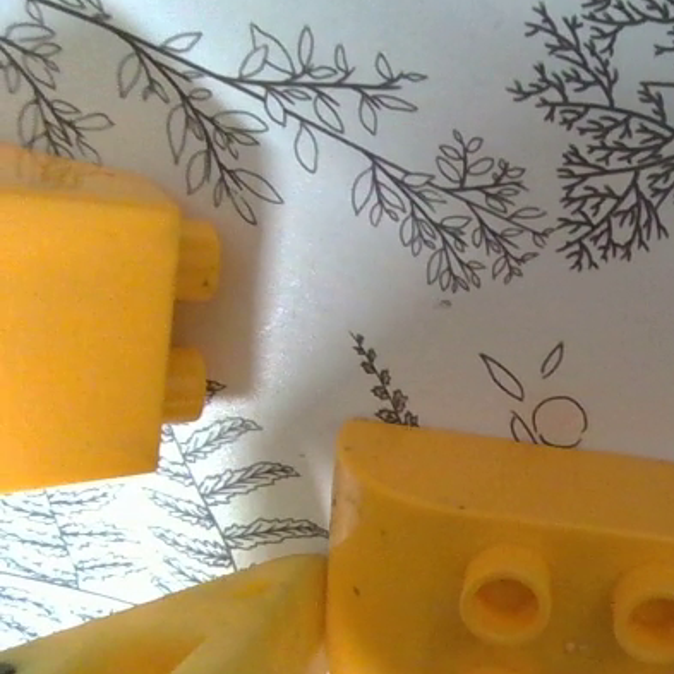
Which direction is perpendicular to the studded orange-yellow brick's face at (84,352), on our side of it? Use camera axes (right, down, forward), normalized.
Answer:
x=0.42, y=0.37, z=-0.83
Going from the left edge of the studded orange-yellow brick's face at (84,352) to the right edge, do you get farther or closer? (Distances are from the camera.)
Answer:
Farther.
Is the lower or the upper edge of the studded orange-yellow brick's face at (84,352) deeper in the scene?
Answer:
Lower.
